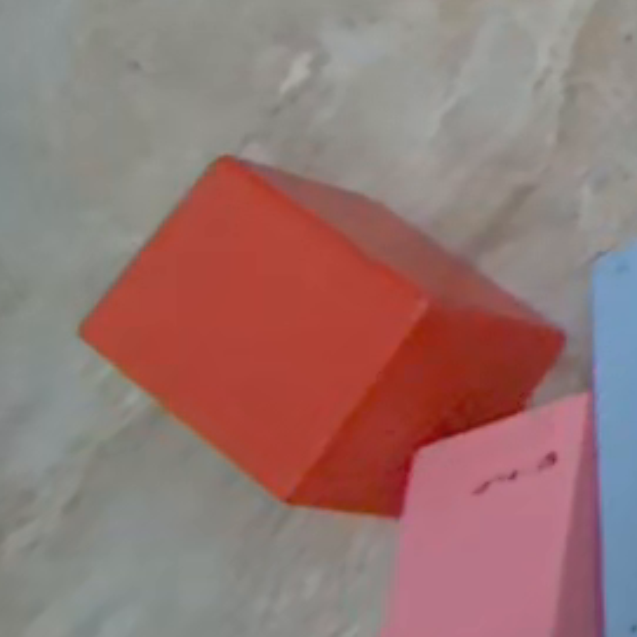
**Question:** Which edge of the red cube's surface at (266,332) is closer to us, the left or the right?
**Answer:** the right edge

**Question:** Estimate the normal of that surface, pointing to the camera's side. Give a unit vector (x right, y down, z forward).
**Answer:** x=-0.72, y=-0.26, z=-0.64

